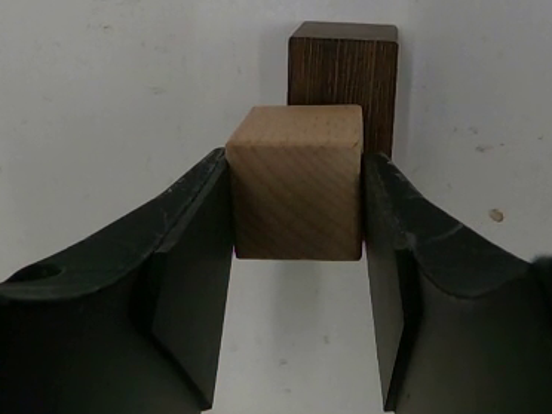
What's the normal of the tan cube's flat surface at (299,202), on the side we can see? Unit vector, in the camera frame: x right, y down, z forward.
x=-0.21, y=0.41, z=-0.89

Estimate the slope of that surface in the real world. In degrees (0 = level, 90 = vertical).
3°.

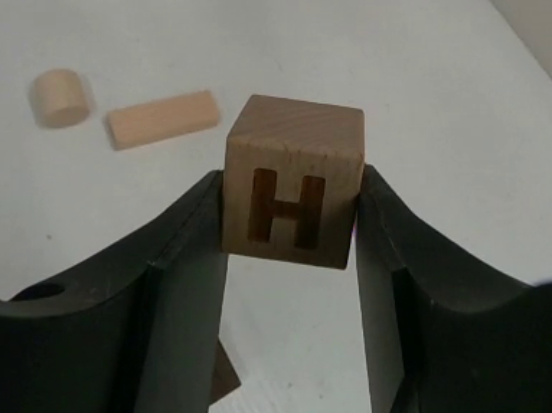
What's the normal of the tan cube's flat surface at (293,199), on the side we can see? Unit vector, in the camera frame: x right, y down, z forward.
x=-0.13, y=0.48, z=-0.86

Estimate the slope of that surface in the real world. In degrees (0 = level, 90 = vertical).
56°.

